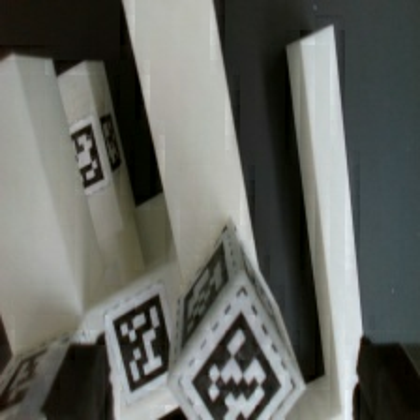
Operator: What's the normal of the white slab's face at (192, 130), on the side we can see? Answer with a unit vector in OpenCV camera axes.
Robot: (0.05, 0.24, -0.97)
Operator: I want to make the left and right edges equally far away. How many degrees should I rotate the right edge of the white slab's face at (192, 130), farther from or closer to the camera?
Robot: 0°
